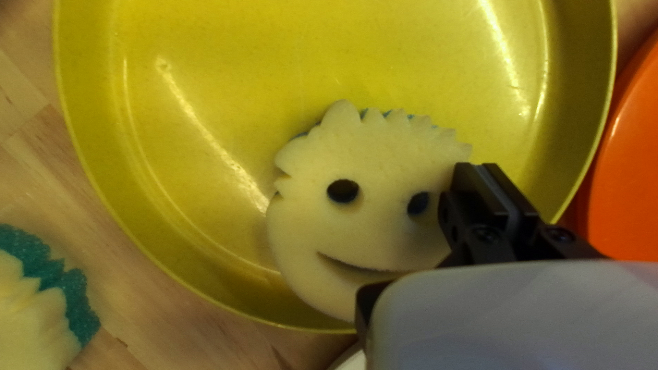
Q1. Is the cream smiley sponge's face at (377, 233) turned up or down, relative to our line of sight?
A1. down

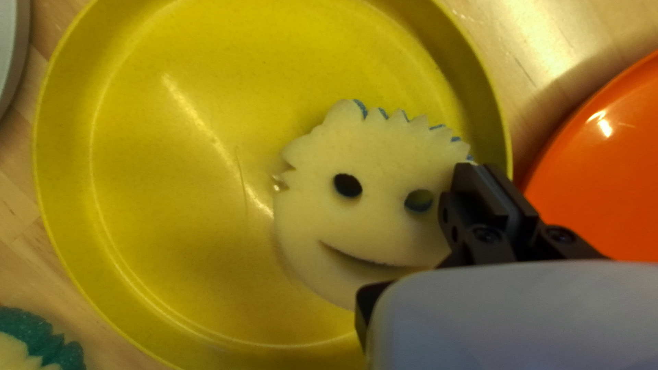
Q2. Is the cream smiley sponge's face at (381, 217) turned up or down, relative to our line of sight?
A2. down

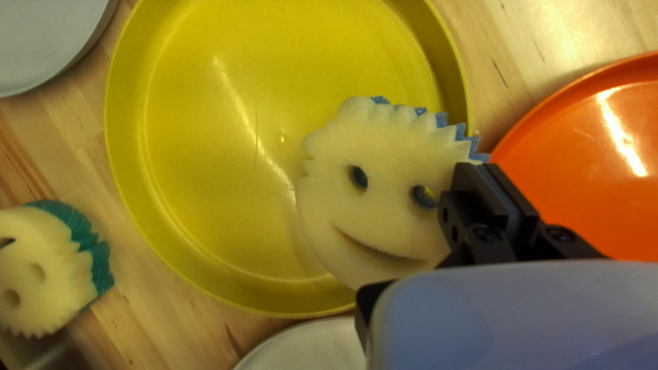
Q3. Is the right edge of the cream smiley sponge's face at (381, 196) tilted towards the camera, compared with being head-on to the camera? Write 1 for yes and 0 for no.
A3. 1

